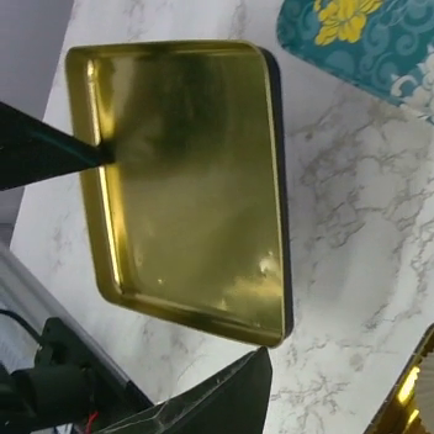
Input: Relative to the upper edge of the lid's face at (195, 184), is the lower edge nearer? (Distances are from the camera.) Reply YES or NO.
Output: NO
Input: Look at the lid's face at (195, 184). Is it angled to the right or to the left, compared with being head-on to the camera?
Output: left
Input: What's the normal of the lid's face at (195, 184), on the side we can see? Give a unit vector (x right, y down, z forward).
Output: x=-0.71, y=0.19, z=-0.68
